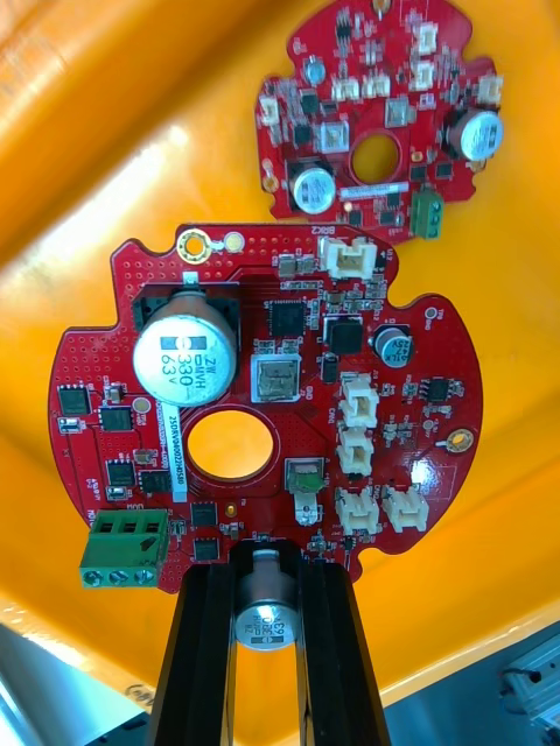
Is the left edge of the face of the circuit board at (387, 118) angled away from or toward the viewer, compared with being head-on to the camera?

toward the viewer

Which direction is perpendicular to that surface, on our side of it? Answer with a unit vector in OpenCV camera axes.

x=0.09, y=0.58, z=-0.81

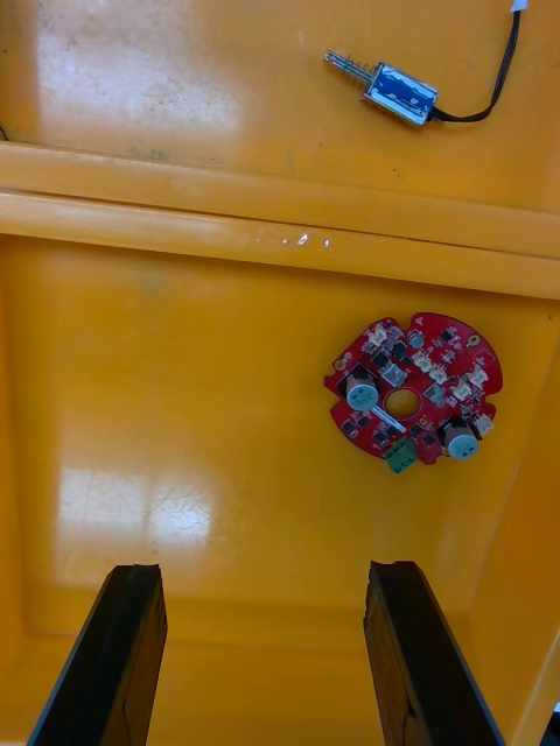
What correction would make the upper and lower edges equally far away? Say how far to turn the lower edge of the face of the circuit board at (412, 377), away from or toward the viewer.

turn it 28° toward the viewer

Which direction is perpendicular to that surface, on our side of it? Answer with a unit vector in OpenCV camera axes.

x=-0.06, y=0.46, z=-0.89

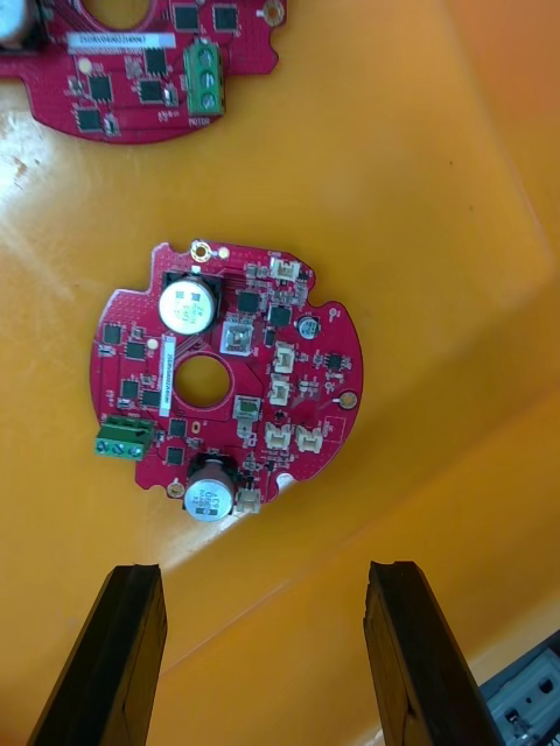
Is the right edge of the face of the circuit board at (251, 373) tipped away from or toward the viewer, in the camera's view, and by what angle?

0°

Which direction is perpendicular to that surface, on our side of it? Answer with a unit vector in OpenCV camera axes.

x=0.06, y=0.30, z=-0.95

